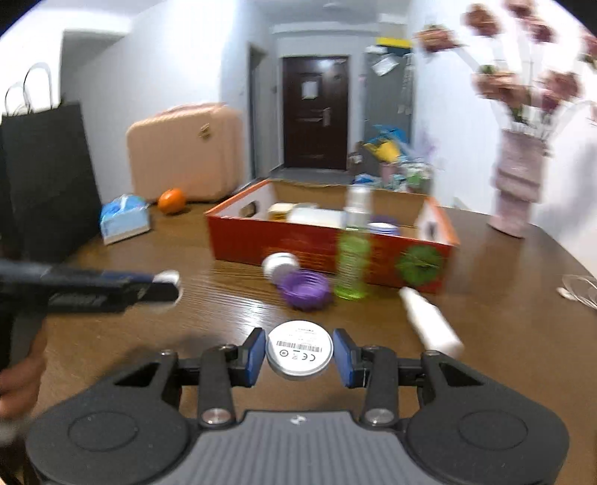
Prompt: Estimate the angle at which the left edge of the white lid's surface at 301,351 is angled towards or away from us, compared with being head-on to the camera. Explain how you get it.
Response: Normal (right, down, forward): [0.02, -0.85, -0.53]
Result: Towards by 2 deg.

